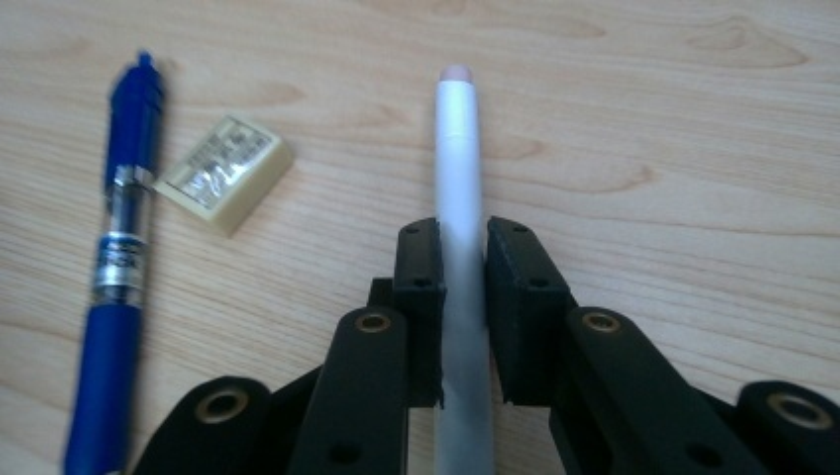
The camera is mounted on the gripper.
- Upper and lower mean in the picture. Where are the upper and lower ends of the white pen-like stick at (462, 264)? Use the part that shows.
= (454, 66) and (470, 474)
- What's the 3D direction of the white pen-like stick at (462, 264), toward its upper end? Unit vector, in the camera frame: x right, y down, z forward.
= x=0.01, y=-0.91, z=0.42
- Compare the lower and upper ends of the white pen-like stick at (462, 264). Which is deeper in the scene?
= The upper end
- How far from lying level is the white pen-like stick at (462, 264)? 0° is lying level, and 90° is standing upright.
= 0°
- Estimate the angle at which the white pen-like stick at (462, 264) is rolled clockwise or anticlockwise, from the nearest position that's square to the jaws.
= 0°
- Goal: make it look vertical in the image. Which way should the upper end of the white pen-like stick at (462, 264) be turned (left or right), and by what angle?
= Turn it right by 2°
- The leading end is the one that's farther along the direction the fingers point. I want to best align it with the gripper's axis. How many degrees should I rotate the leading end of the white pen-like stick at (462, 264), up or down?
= Turn it down by 48°
